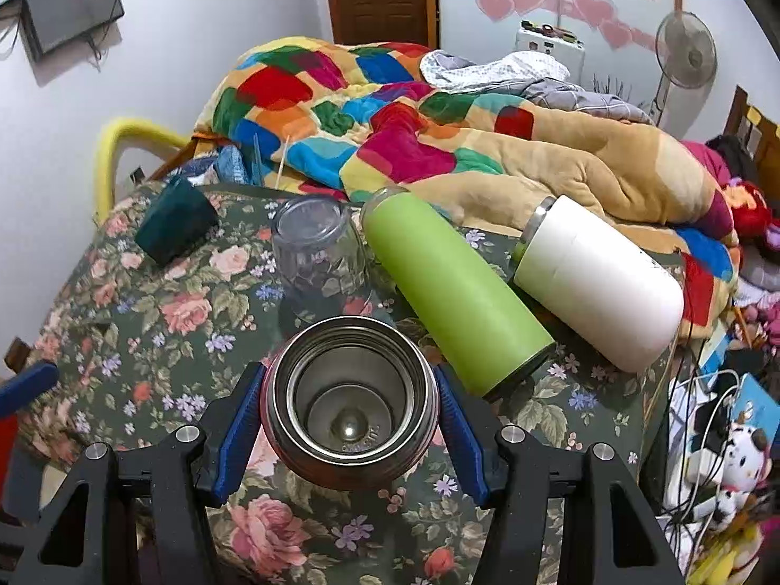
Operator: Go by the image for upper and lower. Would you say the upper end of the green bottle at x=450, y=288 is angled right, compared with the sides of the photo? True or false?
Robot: False.
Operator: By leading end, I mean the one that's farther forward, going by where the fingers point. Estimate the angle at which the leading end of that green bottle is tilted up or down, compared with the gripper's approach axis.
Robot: Up by 35 degrees.
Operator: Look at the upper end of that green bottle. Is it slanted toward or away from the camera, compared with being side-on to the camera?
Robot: Away.
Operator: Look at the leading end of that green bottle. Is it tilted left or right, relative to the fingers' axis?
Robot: Left.
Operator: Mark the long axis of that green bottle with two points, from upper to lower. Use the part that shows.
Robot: x=371, y=197 and x=522, y=384
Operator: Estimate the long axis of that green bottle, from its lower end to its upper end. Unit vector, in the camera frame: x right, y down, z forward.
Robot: (-0.49, -0.70, 0.51)
